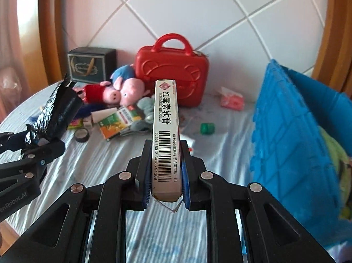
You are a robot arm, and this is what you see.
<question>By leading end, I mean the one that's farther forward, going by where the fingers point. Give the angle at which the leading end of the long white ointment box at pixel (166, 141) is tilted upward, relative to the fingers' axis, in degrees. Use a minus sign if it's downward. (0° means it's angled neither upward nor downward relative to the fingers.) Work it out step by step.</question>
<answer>Ends: upper (165, 79); lower (166, 202)
Axis, lower to upper (right, down, forward): [-0.04, -0.84, 0.54]
Fingers: [-0.06, -0.42, 0.90]
Result: 32</answer>
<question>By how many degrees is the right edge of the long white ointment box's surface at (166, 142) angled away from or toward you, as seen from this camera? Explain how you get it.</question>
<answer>Normal (right, down, forward): [0.00, -0.54, -0.84]
Result: 3 deg toward me</answer>
